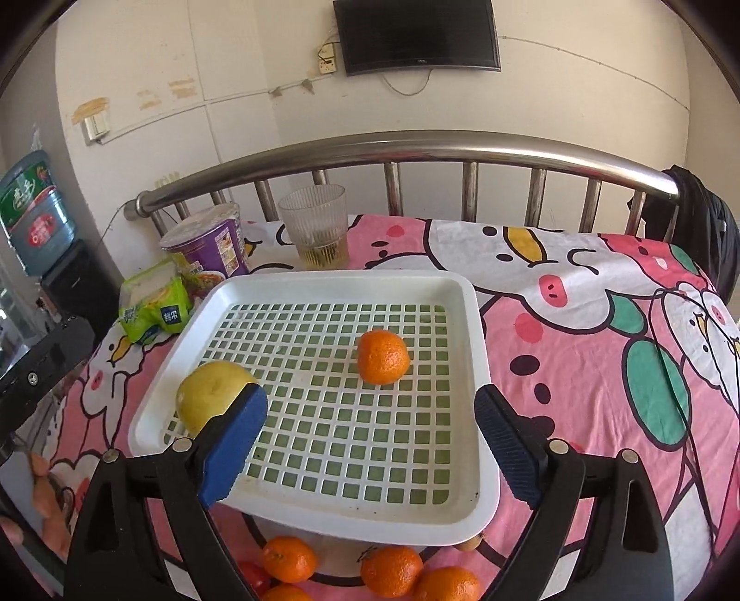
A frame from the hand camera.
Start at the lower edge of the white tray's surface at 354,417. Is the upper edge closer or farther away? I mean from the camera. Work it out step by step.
Normal (right, down, forward): (-0.12, -0.75, -0.65)
Result: Farther away
